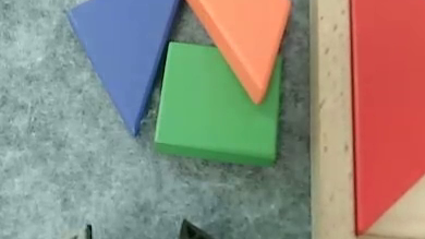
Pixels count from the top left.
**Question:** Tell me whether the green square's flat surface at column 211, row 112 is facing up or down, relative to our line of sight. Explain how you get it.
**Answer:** Normal (right, down, forward): (0.14, -0.37, -0.92)
Result: up

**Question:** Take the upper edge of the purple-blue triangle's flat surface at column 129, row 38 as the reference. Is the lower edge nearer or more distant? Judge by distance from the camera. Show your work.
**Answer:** Normal (right, down, forward): (0.10, -0.31, -0.95)
Result: nearer

